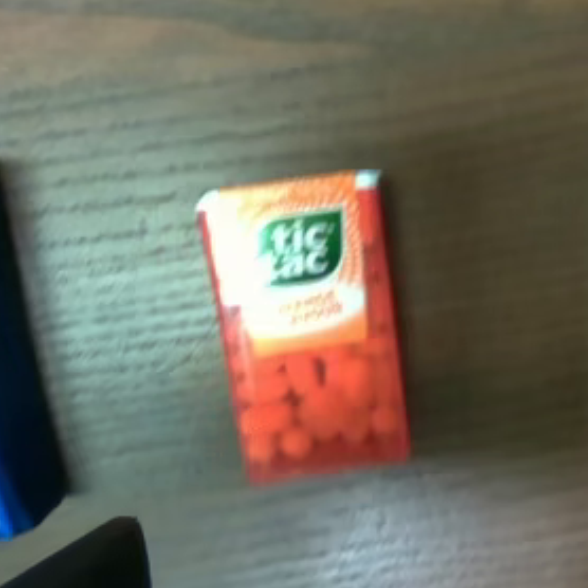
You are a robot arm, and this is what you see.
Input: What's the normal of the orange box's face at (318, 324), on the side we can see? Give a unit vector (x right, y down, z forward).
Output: (0.00, 0.08, -1.00)
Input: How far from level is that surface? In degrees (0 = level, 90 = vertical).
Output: 1°
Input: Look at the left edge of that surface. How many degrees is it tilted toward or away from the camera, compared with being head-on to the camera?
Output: toward by 2°
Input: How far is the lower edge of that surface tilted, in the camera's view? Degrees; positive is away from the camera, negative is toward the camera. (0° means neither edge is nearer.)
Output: 7
